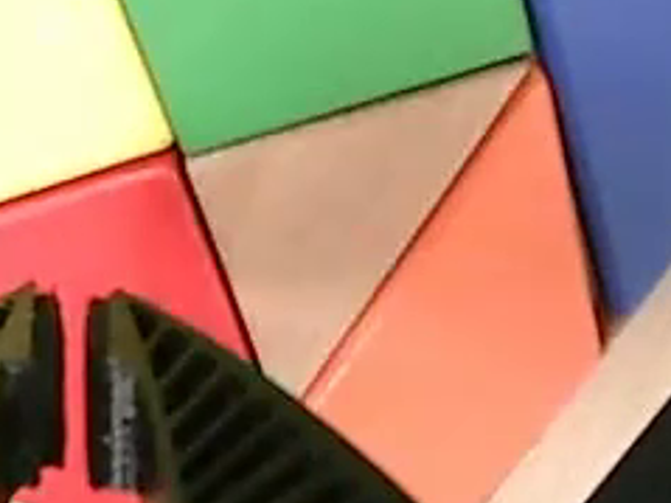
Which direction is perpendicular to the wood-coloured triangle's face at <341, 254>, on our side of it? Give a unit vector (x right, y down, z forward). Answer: (0.10, 0.48, -0.87)
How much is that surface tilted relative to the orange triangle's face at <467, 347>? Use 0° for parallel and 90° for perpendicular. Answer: 2 deg
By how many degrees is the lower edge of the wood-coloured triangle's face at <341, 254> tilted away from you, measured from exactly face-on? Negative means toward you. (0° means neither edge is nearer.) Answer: 29
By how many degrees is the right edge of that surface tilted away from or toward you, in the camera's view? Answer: 6 deg away
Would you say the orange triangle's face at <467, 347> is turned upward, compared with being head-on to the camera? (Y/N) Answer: N
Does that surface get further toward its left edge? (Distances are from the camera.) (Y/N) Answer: N
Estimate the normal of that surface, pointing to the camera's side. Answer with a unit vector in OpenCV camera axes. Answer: (0.11, 0.51, -0.85)
